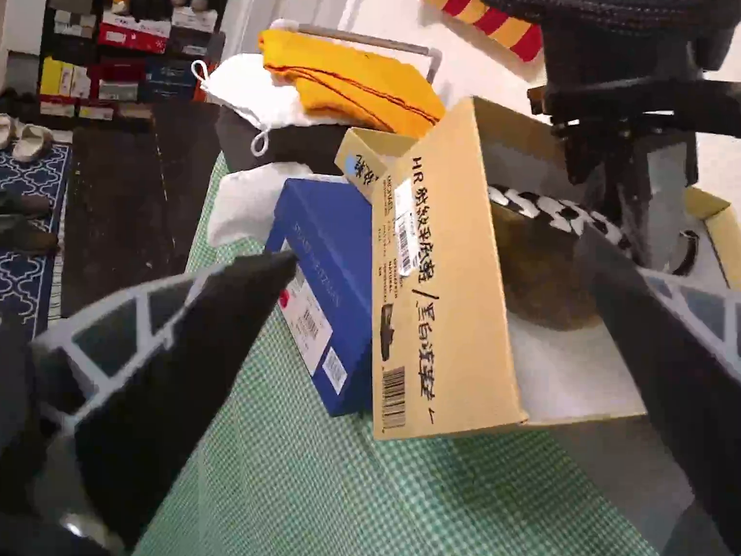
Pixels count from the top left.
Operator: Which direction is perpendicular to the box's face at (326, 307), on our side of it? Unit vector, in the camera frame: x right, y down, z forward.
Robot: x=-0.82, y=0.07, z=-0.57
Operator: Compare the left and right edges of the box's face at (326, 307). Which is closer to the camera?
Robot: the right edge
